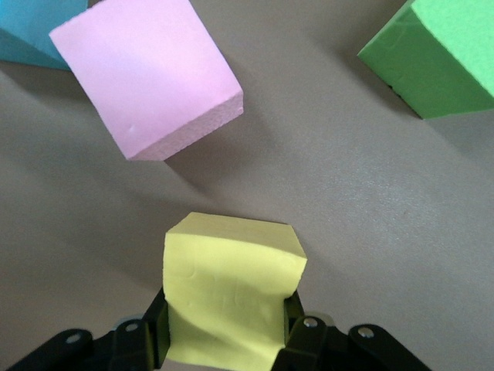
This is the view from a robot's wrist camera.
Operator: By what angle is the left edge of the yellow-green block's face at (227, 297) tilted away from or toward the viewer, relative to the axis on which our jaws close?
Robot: 2 degrees away
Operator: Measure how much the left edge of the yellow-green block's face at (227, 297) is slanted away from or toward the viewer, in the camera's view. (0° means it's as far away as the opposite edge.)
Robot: 6 degrees away
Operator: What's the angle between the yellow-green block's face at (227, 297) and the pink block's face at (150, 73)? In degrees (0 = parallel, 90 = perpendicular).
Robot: 2 degrees
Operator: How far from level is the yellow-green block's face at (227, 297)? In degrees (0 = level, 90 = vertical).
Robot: 2 degrees
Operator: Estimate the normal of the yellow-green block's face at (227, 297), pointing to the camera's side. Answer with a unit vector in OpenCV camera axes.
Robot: x=-0.03, y=0.06, z=-1.00
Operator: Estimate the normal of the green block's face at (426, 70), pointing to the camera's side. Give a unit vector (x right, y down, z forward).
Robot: x=-0.68, y=0.73, z=0.07
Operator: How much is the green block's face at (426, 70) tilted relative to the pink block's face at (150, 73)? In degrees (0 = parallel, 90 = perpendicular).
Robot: 89 degrees
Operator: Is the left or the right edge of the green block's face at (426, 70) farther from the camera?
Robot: Left
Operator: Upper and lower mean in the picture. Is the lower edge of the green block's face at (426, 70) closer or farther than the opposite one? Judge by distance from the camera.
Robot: Farther
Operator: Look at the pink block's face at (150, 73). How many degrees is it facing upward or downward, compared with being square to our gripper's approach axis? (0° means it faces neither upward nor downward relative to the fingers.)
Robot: 2 degrees up
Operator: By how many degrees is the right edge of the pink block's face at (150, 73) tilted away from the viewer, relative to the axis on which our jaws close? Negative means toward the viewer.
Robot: 0
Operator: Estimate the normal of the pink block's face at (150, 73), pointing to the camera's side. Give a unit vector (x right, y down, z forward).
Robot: x=0.00, y=0.07, z=-1.00
